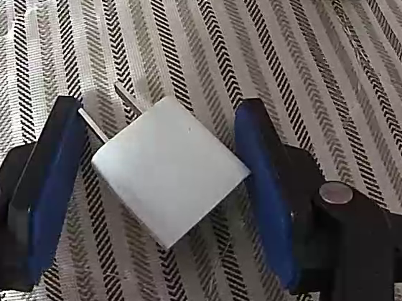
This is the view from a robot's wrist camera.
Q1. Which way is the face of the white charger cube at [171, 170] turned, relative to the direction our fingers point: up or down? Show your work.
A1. Normal (right, down, forward): [0.13, -0.17, -0.98]
Fingers: [-0.10, -0.58, 0.81]
Result: up

